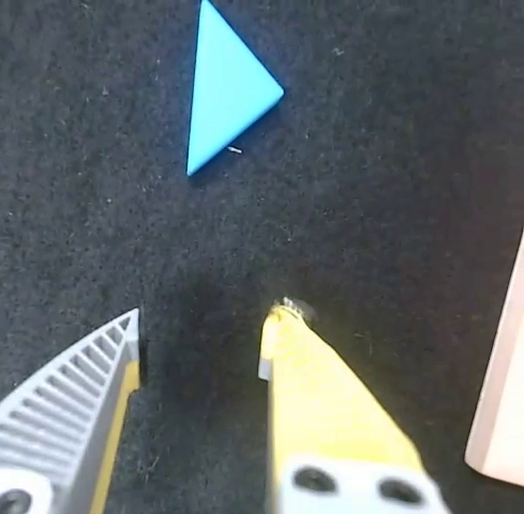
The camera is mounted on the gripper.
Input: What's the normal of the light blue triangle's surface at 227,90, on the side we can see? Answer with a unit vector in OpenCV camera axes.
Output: [0.16, 0.10, -0.98]
